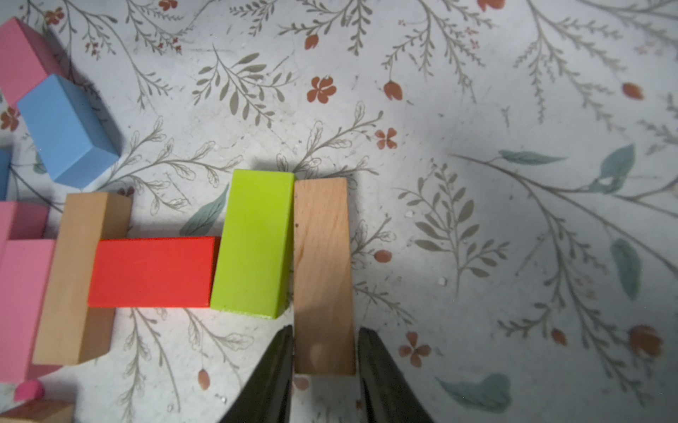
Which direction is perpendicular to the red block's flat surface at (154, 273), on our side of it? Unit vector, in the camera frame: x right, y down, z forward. x=-0.07, y=-0.19, z=-0.98
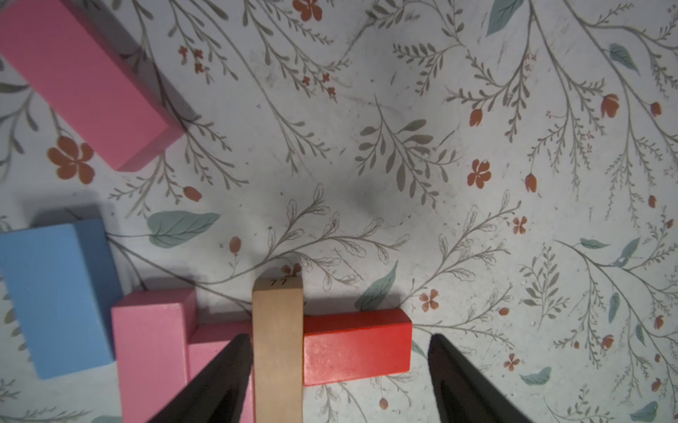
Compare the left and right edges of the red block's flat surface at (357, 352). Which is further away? the right edge
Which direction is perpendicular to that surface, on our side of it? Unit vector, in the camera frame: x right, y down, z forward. x=0.19, y=0.12, z=-0.97
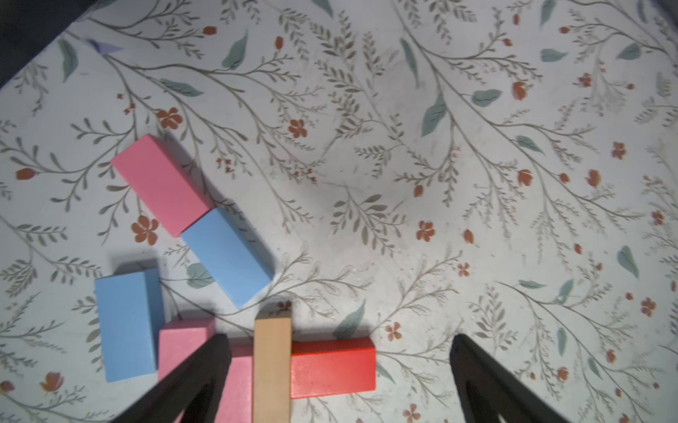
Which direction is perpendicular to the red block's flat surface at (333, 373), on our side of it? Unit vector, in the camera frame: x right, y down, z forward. x=0.14, y=-0.03, z=-0.99
